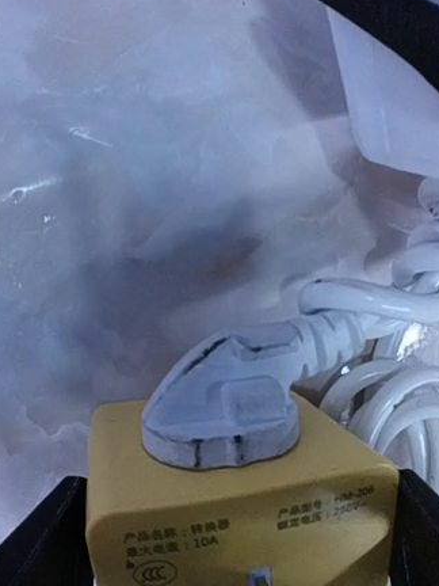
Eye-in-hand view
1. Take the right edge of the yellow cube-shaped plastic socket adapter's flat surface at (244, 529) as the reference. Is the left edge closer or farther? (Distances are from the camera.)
closer
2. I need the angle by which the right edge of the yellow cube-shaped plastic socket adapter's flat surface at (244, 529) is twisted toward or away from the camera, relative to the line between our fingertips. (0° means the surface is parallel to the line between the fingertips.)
10 degrees away
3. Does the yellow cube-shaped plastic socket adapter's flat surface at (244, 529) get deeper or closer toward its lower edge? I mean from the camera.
deeper
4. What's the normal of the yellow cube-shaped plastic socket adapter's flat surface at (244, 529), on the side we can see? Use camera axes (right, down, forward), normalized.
x=0.15, y=0.07, z=-0.99
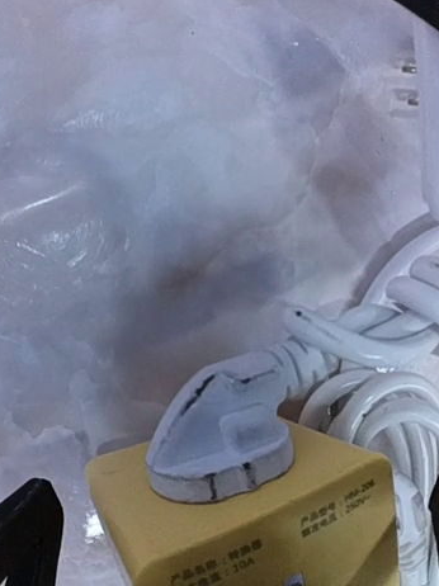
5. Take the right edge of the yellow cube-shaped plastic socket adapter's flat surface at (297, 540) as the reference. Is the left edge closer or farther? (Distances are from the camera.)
closer
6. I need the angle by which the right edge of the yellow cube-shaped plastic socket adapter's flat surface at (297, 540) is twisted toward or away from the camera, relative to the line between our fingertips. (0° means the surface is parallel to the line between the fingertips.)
21 degrees away
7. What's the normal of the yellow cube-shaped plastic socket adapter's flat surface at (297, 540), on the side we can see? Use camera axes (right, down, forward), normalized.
x=0.30, y=-0.06, z=-0.95
